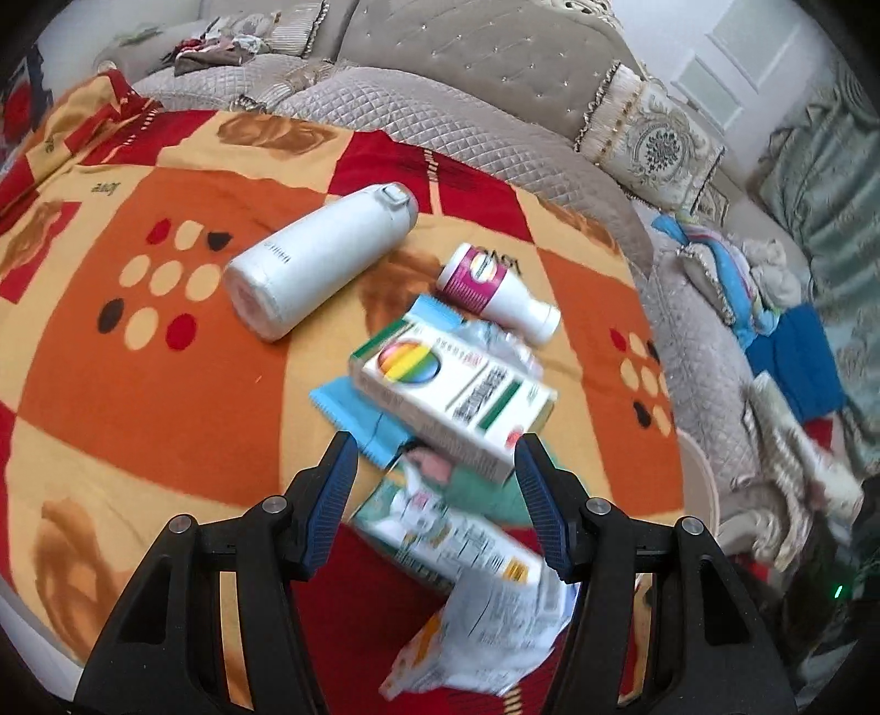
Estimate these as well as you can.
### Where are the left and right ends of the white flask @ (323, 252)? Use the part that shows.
(239, 317) and (413, 195)

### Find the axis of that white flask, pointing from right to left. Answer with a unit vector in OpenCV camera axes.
x=-0.48, y=0.65, z=-0.59

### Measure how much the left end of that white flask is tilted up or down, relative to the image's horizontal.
Down by 35 deg.

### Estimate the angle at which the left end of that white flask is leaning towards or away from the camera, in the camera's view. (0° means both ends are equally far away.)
Towards by 38 deg.

